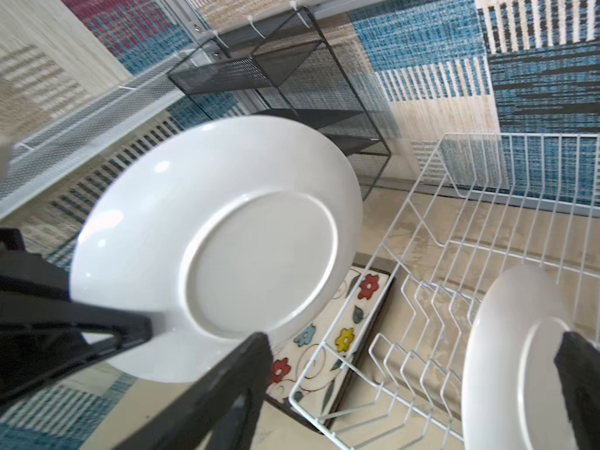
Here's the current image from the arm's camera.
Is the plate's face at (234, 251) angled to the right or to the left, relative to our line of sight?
Right.
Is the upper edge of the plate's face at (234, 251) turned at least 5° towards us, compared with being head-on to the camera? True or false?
True.
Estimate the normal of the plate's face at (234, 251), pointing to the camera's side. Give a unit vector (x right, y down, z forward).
(0.33, 0.32, -0.89)
